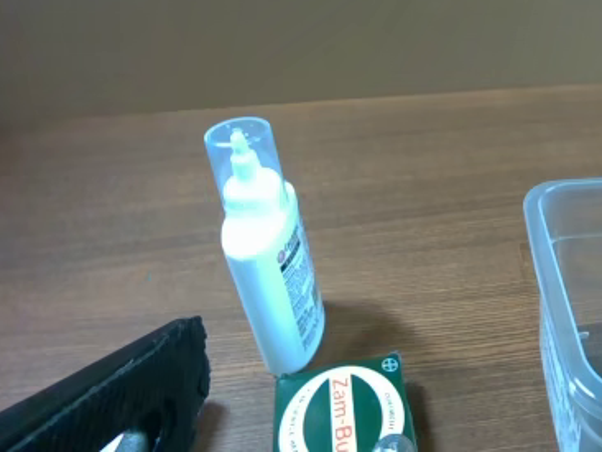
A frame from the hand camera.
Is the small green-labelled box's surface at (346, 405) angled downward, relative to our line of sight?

No

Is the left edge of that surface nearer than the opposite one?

No

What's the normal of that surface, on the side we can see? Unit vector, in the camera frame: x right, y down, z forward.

(-0.18, -0.76, -0.62)

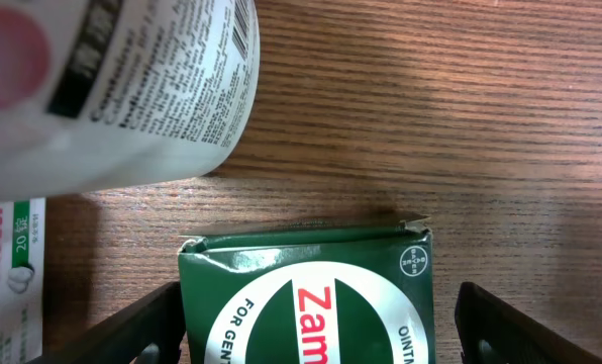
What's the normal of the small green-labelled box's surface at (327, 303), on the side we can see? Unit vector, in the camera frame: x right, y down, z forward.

(0.00, 0.06, -1.00)

